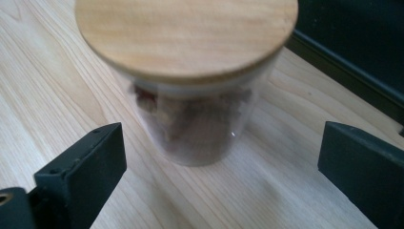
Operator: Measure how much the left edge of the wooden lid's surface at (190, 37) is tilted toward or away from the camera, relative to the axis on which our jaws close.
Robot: 0 deg.
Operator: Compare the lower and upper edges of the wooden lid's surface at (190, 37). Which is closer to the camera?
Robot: The lower edge.
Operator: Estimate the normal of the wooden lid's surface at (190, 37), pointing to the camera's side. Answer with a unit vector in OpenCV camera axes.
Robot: (0.02, -0.46, -0.89)
